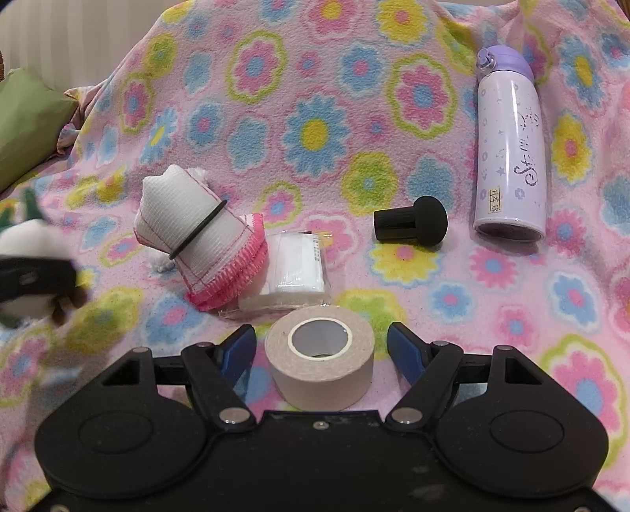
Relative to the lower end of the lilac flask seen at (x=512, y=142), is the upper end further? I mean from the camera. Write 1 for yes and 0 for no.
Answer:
1
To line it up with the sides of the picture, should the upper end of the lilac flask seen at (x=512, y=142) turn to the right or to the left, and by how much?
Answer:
turn it 4 deg to the right
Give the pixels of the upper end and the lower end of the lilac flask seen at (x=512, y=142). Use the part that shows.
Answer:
(x=498, y=45) and (x=511, y=240)
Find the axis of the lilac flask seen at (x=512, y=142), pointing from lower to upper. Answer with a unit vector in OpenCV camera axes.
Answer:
(0.19, -0.98, 0.08)
